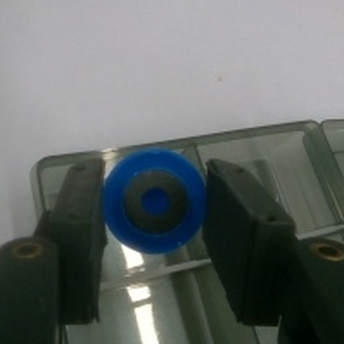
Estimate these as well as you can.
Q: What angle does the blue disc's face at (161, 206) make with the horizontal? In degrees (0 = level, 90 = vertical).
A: 34°
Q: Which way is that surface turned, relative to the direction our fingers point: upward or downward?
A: upward
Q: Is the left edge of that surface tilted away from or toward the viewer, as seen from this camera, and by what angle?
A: away from the viewer by 1°
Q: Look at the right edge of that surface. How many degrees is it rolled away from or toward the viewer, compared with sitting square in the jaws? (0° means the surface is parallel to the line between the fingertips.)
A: toward the viewer by 8°
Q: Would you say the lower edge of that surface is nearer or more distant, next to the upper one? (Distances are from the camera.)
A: more distant
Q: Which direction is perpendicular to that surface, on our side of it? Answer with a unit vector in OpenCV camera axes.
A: x=0.01, y=0.14, z=-0.99
